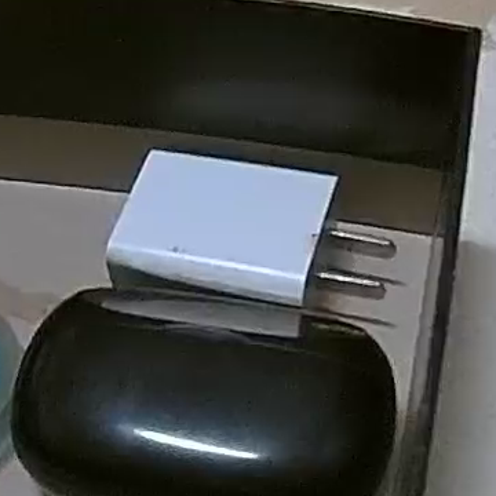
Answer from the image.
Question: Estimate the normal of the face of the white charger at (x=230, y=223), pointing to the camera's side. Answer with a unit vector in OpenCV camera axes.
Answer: [-0.08, -0.60, -0.79]

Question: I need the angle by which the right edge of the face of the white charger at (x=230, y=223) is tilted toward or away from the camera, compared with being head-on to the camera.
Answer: 7° toward

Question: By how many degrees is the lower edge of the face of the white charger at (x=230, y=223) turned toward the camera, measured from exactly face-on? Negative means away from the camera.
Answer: 39

